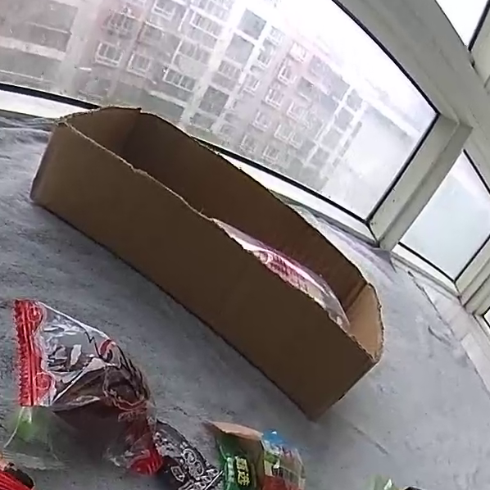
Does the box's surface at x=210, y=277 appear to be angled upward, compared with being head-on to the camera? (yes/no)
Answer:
no
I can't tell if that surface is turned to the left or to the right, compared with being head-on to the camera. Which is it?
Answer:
left
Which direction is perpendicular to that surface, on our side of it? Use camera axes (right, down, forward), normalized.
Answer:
(-0.23, 0.33, -0.91)
